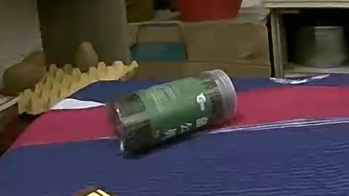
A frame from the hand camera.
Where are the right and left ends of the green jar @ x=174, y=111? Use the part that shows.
x=235, y=90 and x=114, y=132
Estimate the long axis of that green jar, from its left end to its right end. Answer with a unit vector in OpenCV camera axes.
x=0.87, y=-0.28, z=0.40
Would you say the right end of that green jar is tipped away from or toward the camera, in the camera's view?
Away
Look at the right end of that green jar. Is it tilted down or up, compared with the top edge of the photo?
Up
